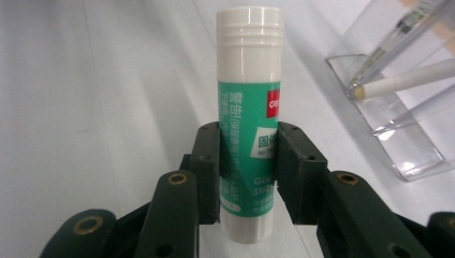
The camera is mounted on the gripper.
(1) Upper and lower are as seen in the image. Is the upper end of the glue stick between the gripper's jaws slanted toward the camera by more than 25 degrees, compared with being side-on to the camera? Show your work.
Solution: Ends: upper (249,7); lower (245,243)
Axis, lower to upper (right, down, forward): (0.00, -0.97, -0.24)
Result: No.
